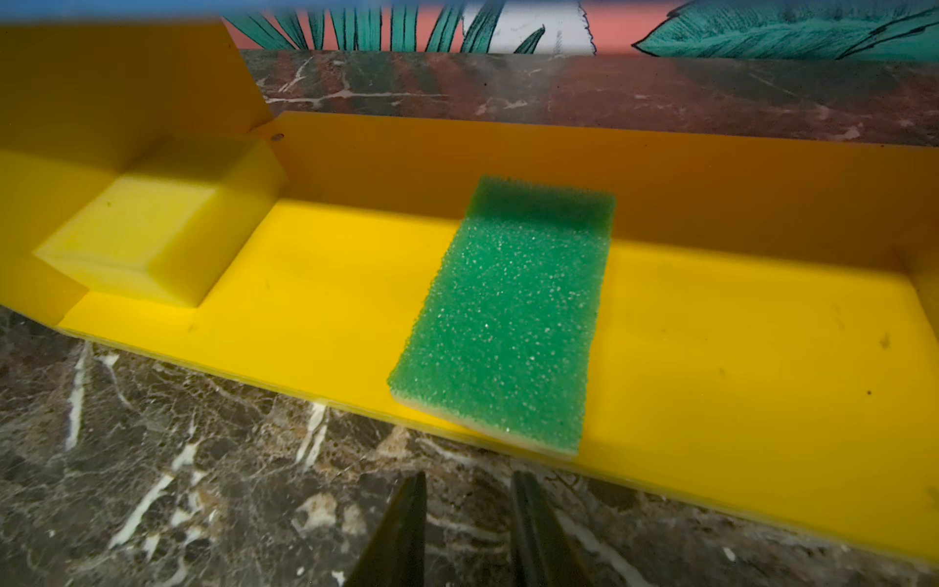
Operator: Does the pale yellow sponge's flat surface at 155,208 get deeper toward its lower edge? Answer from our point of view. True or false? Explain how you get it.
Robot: Normal (right, down, forward): x=-0.07, y=-0.57, z=-0.82
Result: False.
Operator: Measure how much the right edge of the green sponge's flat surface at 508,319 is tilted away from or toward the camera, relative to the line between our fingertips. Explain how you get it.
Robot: Normal (right, down, forward): x=-0.10, y=-0.57, z=-0.82
Line between the fingertips: x=1.00, y=0.00, z=0.02
Result: 7° toward the camera.
